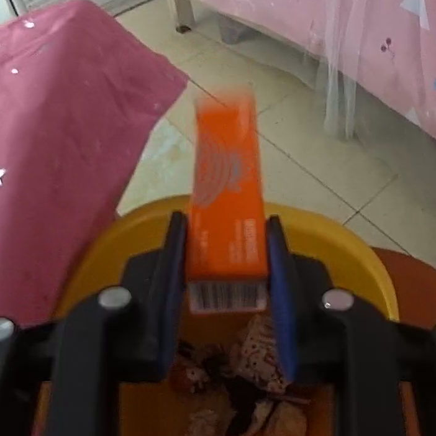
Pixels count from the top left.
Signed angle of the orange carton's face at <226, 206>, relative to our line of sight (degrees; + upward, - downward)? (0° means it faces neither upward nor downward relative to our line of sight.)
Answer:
29
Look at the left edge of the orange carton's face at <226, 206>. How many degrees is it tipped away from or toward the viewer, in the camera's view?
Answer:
away by 4 deg
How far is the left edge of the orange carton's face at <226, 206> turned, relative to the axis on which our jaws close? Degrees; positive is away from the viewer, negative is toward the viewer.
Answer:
4
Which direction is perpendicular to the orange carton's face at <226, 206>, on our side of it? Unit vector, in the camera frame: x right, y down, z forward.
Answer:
[-0.07, -0.45, -0.89]
